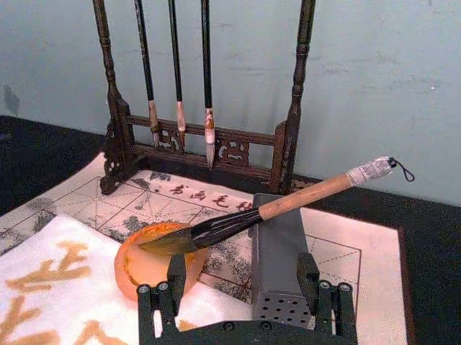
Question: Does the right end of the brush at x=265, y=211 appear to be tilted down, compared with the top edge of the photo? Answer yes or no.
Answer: No.

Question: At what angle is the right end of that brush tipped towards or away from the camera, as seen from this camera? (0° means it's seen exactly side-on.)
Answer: 17° towards.

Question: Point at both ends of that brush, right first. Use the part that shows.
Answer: x=396, y=162 and x=142, y=257

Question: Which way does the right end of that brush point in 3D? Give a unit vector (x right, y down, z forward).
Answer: x=0.88, y=-0.38, z=-0.29

